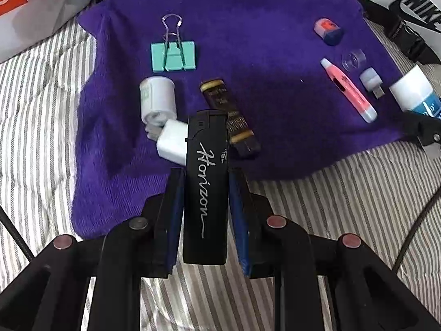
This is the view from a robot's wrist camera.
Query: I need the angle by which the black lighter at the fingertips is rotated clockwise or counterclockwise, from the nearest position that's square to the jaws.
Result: clockwise by 2°
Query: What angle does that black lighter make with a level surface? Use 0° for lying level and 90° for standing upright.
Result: 6°
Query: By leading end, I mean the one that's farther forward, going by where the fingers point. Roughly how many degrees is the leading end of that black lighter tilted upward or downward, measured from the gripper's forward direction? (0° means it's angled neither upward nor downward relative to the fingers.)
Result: upward by 52°
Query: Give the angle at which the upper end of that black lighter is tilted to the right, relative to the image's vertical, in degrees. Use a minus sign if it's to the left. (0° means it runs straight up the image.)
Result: 2
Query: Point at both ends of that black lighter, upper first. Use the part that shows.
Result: (x=209, y=110) and (x=204, y=264)
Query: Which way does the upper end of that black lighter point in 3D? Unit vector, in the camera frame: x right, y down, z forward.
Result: x=0.02, y=-0.98, z=0.18
